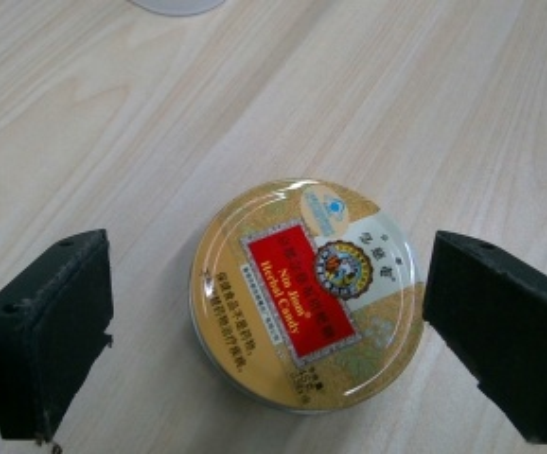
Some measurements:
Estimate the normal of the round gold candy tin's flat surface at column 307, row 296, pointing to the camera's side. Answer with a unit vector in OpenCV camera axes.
[0.12, -0.38, -0.92]
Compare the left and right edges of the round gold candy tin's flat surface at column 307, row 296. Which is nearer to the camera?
the left edge
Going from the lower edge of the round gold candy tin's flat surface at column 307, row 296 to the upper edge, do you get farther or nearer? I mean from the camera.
farther
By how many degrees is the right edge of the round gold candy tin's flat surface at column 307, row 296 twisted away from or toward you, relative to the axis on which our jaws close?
away from me by 2°
